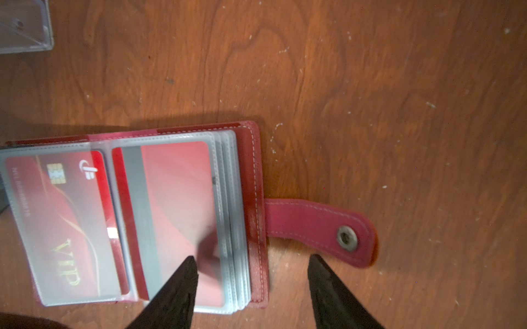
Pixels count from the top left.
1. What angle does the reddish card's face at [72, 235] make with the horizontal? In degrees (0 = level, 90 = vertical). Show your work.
Normal (right, down, forward): x=-0.02, y=0.18, z=-0.98
Up: x=-0.05, y=0.18, z=-0.98
Result: 2°
